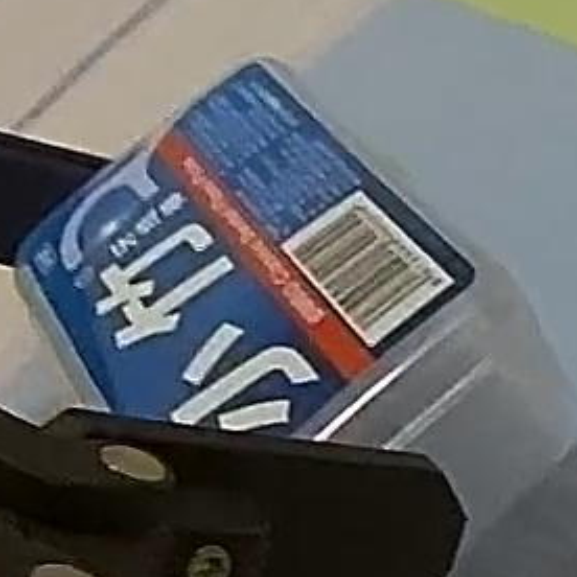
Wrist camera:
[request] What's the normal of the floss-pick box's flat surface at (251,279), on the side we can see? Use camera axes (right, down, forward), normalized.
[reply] (-0.45, -0.65, -0.61)
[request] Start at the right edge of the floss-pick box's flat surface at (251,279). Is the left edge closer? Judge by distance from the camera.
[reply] No
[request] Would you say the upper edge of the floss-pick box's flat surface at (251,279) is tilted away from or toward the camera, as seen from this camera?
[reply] Away from the camera
